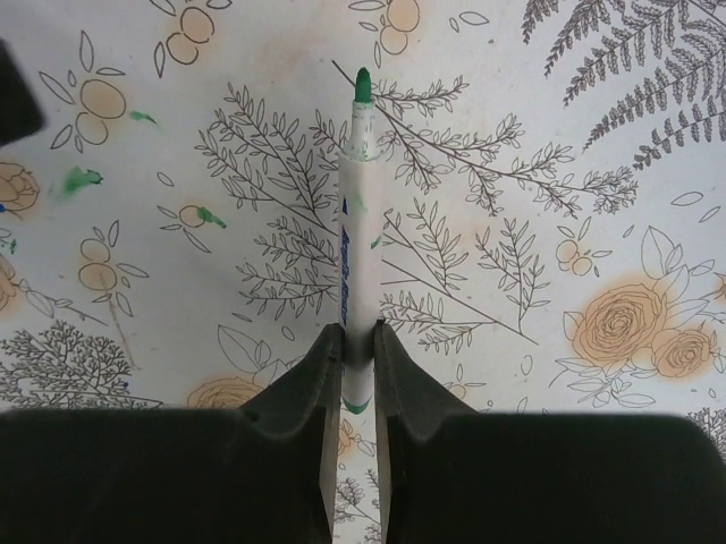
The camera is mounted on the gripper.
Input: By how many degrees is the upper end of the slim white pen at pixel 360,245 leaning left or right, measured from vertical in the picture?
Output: 1° right
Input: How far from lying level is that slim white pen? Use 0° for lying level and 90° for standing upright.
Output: 3°
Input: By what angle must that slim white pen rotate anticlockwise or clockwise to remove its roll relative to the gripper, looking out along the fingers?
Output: Turn it 1° anticlockwise
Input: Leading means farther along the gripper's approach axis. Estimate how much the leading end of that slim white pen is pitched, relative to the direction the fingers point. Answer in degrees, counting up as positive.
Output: 68
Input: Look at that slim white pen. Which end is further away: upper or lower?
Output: The lower end
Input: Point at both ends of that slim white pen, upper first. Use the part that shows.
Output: 362,68 and 357,413
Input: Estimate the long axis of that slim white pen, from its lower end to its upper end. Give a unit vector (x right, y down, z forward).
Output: x=0.02, y=-0.89, z=-0.46
